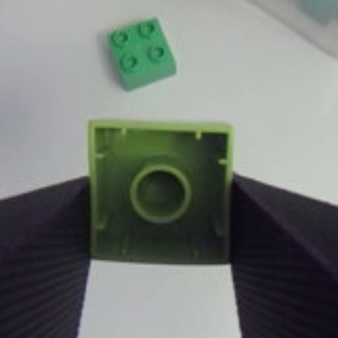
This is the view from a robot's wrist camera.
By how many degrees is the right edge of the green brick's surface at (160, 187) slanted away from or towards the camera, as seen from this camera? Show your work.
Normal (right, down, forward): (0.01, 0.11, -0.99)
Result: 0°

